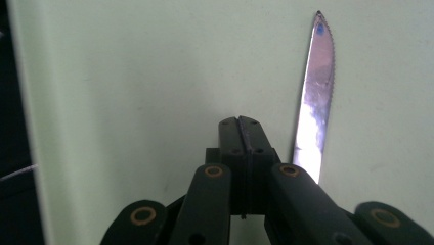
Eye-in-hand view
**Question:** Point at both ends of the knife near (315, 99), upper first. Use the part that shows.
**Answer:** (326, 11) and (305, 180)

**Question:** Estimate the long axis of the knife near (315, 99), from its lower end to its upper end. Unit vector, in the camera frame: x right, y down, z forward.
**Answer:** [0.18, -0.98, 0.12]

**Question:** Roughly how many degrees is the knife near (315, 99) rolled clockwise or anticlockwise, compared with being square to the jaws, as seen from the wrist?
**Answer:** clockwise by 11°

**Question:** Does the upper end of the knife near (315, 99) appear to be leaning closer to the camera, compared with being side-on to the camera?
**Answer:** no

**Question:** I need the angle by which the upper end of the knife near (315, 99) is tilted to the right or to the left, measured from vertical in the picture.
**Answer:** to the right by 7°

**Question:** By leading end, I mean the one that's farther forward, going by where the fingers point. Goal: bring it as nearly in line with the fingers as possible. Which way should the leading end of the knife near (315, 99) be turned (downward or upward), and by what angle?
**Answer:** turn it downward by 65°

